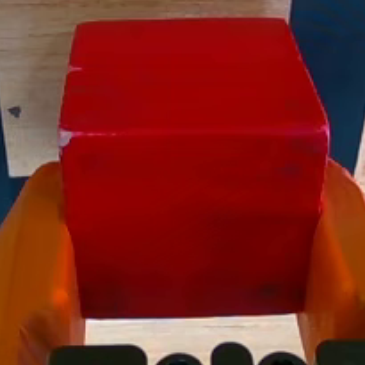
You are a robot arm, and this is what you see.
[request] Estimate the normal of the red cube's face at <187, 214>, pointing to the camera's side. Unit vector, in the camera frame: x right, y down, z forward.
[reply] (0.08, 0.58, -0.81)
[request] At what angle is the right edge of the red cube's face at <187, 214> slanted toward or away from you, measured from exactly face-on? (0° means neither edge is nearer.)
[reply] Away by 6 degrees.
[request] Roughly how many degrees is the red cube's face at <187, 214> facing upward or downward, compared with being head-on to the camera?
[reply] Down by 38 degrees.
